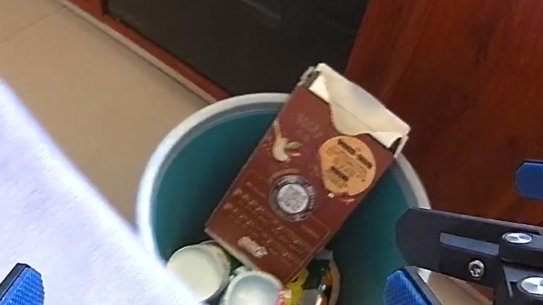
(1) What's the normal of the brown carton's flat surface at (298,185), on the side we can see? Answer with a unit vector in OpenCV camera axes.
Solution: (-0.30, 0.22, -0.93)
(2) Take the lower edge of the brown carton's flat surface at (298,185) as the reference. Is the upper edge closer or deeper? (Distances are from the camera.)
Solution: closer
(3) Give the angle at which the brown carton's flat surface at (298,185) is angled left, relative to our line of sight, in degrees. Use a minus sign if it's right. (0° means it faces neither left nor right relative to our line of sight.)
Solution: 15
